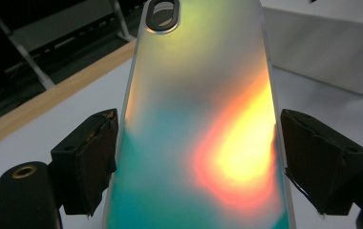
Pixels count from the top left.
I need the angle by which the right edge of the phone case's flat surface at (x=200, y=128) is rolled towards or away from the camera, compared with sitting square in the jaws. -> Towards by 7°
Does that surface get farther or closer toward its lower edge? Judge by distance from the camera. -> Closer
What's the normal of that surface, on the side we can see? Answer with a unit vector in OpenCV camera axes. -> x=-0.11, y=-0.40, z=-0.91
